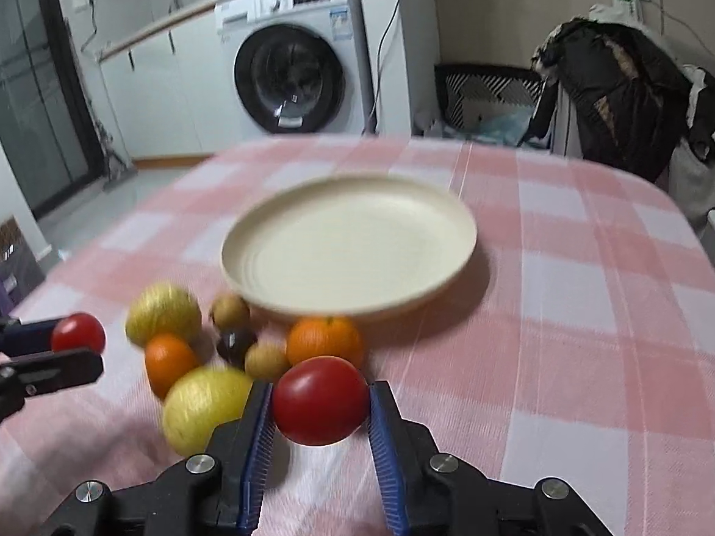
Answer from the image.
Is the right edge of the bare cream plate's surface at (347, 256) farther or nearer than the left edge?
nearer
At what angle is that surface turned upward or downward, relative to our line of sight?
up by 53 deg
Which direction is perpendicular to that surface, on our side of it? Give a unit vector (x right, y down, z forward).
(-0.11, -0.78, -0.62)
